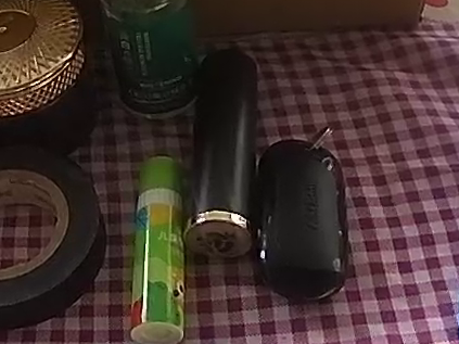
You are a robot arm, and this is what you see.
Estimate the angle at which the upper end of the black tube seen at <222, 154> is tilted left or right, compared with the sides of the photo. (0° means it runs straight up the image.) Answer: 5° right
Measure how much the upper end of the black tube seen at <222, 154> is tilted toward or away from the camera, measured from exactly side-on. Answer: 41° away from the camera
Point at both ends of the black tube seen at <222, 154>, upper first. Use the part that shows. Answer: <231, 48> and <214, 259>
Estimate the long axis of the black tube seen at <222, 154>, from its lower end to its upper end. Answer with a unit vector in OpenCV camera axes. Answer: (0.06, -0.77, 0.63)
